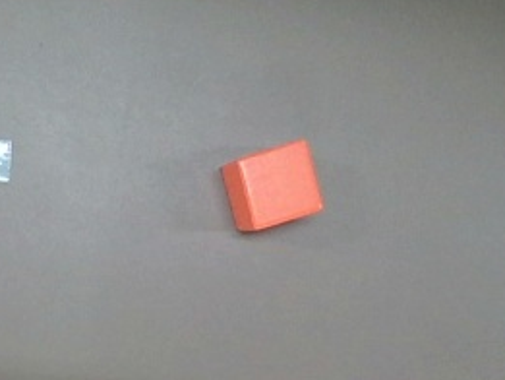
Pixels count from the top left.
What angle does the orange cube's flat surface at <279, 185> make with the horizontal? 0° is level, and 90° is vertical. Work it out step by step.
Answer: Normal (right, down, forward): x=0.25, y=-0.07, z=-0.97
Up: x=0.26, y=-0.05, z=-0.96
Result: 1 degree
